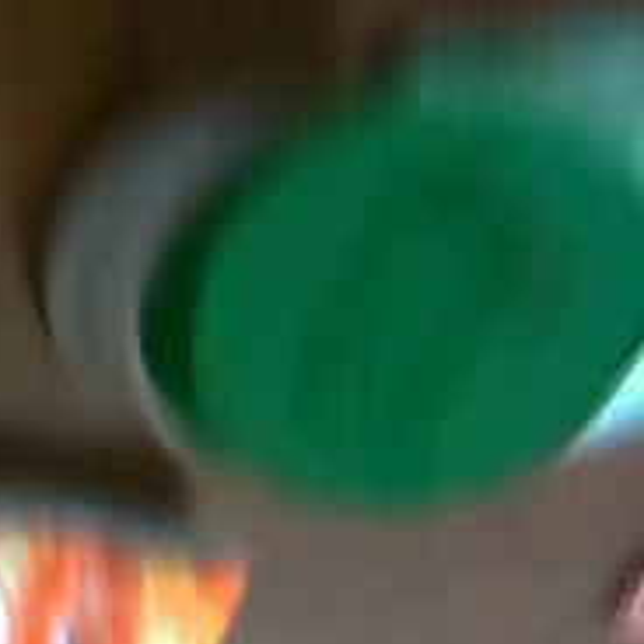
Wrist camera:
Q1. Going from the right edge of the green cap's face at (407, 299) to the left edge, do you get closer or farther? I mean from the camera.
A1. closer

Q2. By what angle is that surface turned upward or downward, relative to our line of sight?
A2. 11° downward

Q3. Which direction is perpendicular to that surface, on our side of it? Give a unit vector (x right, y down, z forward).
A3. x=0.40, y=0.18, z=-0.90

